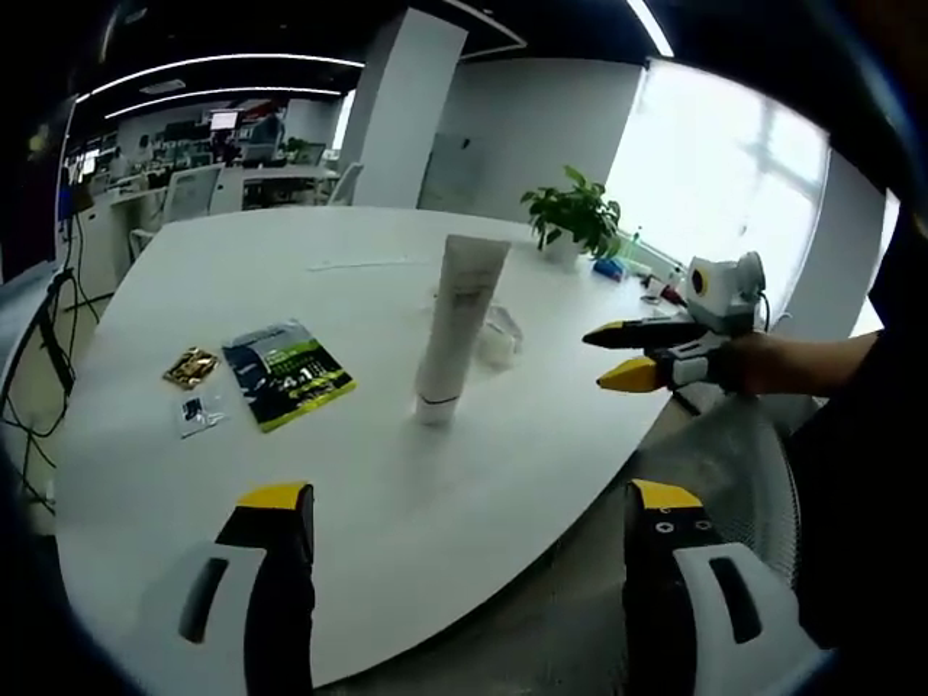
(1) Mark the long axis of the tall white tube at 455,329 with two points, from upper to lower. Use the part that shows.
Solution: 481,234 and 429,424
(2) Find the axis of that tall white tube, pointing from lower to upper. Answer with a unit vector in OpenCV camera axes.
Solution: [0.25, -0.82, -0.52]
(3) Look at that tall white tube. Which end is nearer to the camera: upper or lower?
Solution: Upper.
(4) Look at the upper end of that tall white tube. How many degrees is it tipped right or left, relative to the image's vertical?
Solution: 15° right.
